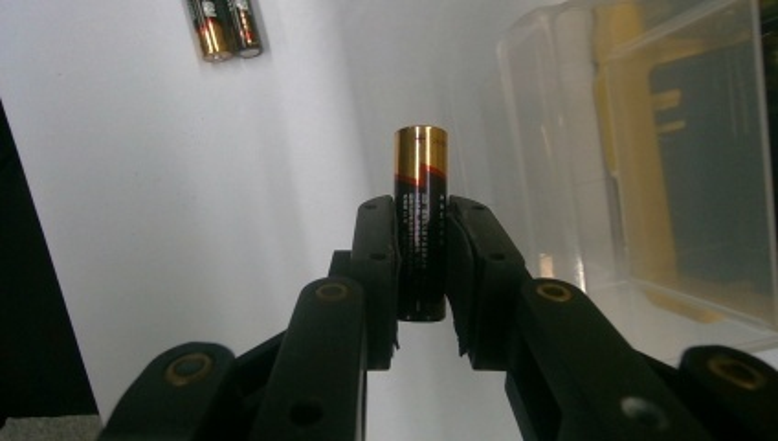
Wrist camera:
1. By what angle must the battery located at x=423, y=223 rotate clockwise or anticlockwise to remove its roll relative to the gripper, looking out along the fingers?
Turn it clockwise by 1 degree
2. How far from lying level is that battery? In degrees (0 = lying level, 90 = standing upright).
5 degrees
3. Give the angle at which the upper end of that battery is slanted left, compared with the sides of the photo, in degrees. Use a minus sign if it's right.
0
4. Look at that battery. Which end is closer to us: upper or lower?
The upper end
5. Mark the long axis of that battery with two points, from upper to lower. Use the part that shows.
x=424, y=125 and x=422, y=321
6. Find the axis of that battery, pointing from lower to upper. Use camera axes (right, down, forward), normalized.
(-0.01, -0.98, -0.19)
